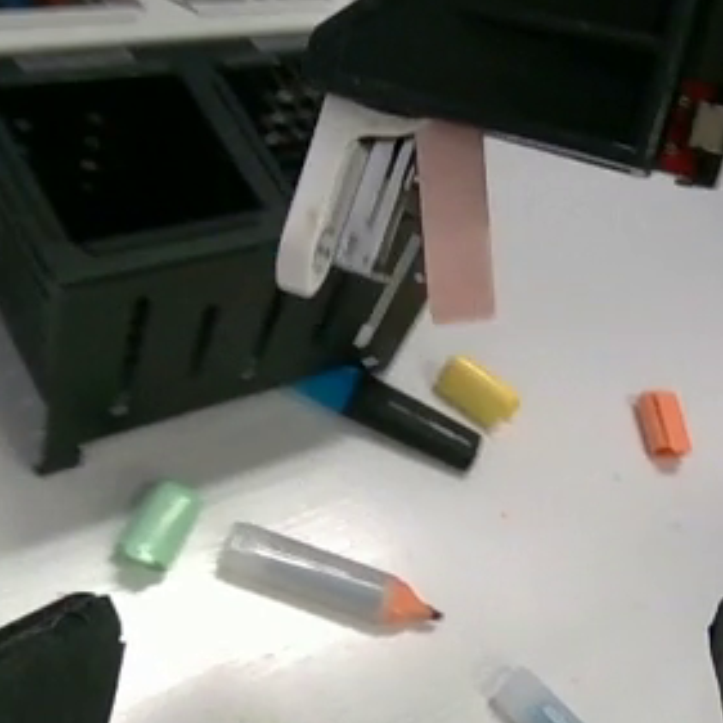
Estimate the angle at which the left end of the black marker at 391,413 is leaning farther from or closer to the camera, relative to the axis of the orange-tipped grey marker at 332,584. 1 degree closer to the camera.
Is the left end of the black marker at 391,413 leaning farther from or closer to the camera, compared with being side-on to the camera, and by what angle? 7 degrees closer to the camera.
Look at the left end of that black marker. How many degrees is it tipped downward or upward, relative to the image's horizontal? 26 degrees upward.
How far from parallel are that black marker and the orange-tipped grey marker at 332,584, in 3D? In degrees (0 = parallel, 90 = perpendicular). 6 degrees.
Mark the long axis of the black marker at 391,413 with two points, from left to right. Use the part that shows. 304,370 and 476,455
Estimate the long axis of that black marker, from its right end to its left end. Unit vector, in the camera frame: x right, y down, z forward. x=-0.89, y=-0.44, z=-0.08
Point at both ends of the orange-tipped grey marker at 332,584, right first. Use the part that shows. 439,620 and 223,547
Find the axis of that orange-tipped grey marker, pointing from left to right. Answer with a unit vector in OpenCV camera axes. x=0.93, y=0.35, z=0.06
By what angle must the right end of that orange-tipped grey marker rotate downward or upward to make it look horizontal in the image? Turn it 19 degrees upward.
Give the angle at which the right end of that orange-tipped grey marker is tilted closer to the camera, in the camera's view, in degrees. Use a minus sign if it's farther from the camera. -6
